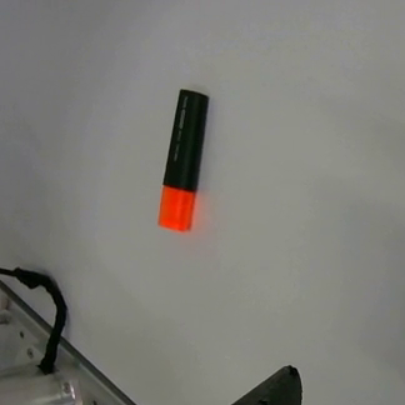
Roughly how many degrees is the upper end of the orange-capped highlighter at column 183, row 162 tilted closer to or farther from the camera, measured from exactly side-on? 4° closer
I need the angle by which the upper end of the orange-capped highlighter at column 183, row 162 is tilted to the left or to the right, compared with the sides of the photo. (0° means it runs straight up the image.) 9° right
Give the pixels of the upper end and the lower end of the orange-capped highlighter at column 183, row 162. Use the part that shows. column 194, row 91 and column 173, row 230
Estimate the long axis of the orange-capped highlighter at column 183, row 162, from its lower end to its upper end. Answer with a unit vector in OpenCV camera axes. [0.18, -0.97, -0.13]
